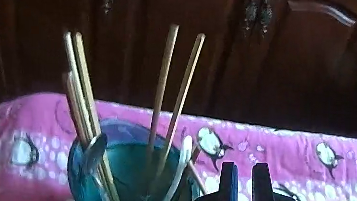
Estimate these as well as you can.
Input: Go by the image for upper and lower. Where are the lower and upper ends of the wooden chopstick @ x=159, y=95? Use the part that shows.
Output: x=147, y=166 and x=175, y=24
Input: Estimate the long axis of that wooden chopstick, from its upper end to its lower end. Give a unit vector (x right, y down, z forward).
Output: [-0.20, 0.95, 0.24]
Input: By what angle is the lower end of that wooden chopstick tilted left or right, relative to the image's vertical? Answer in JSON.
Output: {"direction": "left", "degrees": 11}
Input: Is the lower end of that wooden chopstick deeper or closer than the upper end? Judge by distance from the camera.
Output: Deeper
